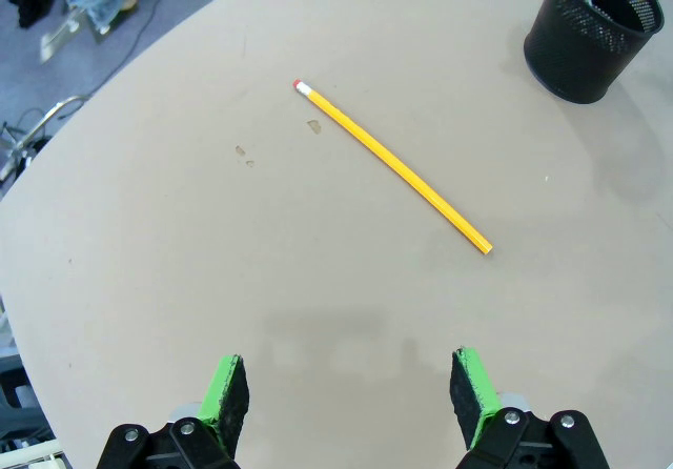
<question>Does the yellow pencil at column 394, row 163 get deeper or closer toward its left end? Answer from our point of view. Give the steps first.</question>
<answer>Ends: left column 294, row 82; right column 489, row 251
Axis, right to left (right, down, forward): (-0.69, -0.68, 0.24)
Result: Deeper</answer>
